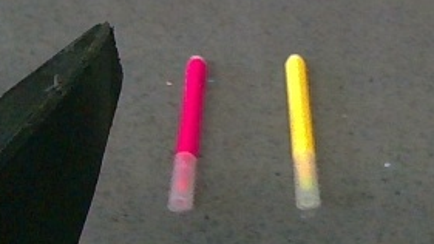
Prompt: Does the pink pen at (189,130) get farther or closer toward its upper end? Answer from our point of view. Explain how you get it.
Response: Ends: upper (198,56); lower (178,211)
Axis, lower to upper (right, down, forward): x=0.04, y=-0.73, z=0.69
Result: Farther.

